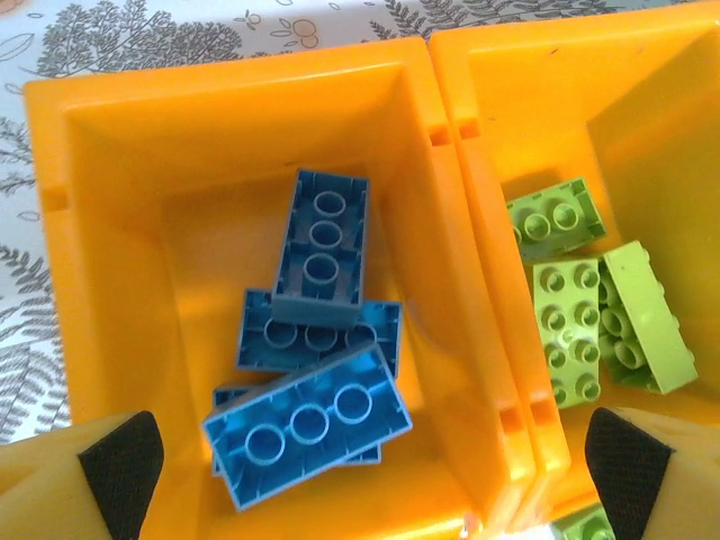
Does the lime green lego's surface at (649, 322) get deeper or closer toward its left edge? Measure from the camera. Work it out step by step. Normal (right, down, forward): [0.10, -0.13, -0.99]
Result: Closer.
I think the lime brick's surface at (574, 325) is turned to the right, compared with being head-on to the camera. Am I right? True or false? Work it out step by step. Normal (right, down, forward): [0.20, 0.06, -0.98]
Result: True.
